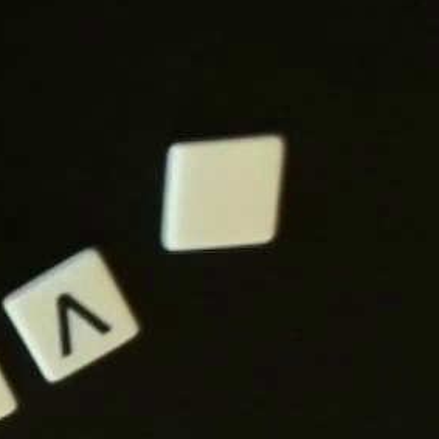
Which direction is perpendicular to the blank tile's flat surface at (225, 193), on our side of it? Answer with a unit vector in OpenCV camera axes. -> x=0.40, y=0.25, z=-0.88
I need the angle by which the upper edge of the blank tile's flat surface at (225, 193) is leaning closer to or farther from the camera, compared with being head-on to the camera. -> closer by 14 degrees
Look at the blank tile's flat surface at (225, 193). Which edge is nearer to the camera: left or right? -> left
